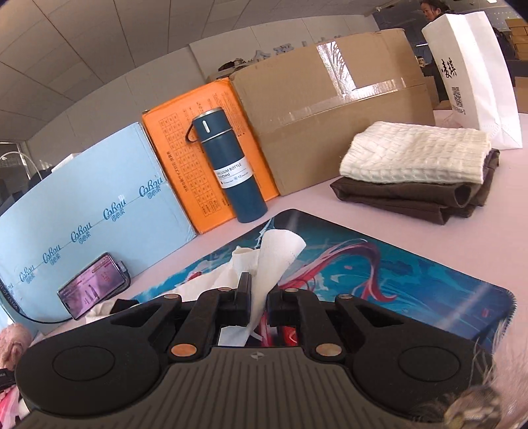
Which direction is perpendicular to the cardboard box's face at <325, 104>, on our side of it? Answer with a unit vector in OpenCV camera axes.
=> [0.00, 0.38, -0.93]
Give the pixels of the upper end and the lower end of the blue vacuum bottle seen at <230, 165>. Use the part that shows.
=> <206, 111> and <255, 220>
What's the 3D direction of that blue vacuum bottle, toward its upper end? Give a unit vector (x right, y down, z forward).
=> [-0.36, -0.86, -0.37]
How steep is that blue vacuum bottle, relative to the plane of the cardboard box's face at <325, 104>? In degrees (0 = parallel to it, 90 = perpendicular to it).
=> 1 deg
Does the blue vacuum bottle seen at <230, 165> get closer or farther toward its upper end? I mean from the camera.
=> closer
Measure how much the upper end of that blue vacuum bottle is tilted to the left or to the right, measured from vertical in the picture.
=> to the left by 24 deg
